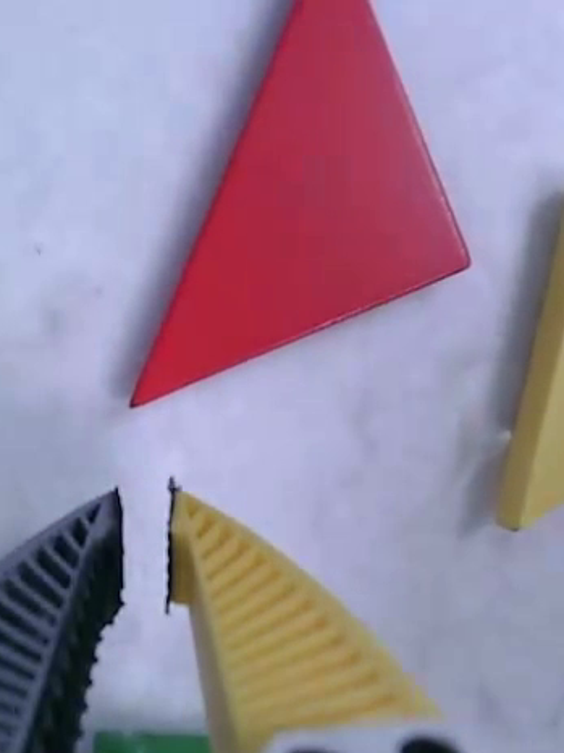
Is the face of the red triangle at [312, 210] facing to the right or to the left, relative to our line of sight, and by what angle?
15° right

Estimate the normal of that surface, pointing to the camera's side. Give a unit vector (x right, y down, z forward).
(0.21, 0.03, -0.98)

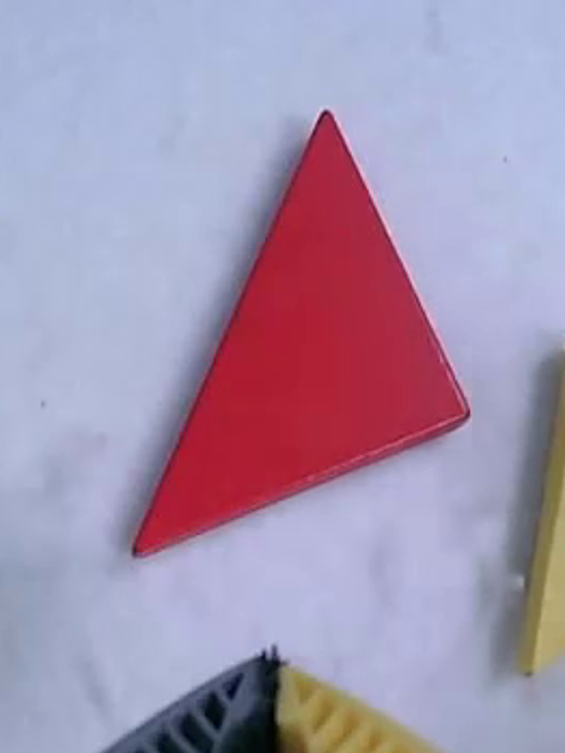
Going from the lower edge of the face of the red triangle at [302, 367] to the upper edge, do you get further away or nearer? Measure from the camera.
further away

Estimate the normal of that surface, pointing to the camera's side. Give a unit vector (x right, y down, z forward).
(0.08, -0.30, -0.95)

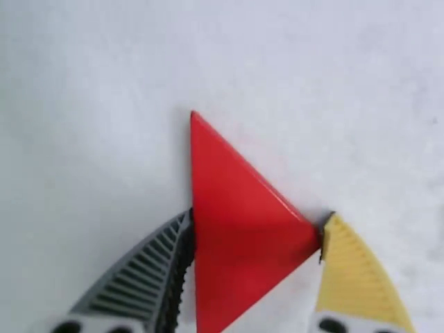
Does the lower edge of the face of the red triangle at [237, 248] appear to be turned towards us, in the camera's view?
no

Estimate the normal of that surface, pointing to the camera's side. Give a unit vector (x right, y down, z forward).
(-0.19, 0.32, -0.93)

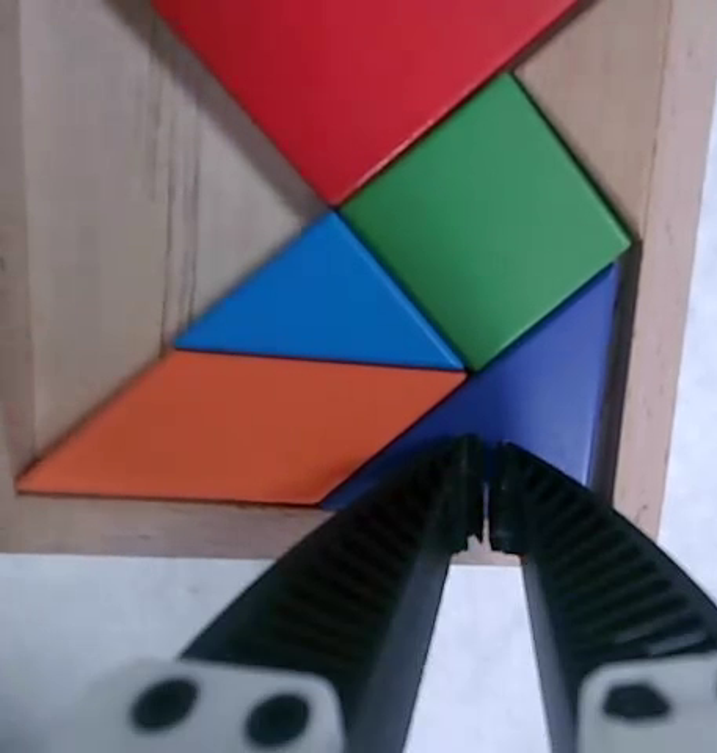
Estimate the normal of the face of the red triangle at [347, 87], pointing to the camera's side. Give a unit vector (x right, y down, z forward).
(-0.11, 0.18, -0.98)

